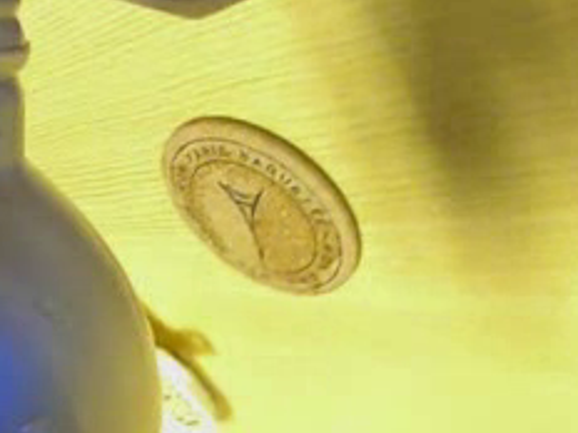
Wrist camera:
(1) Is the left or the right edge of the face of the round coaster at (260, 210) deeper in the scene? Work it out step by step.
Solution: Normal (right, down, forward): (-0.46, 0.64, -0.62)
Result: the left edge
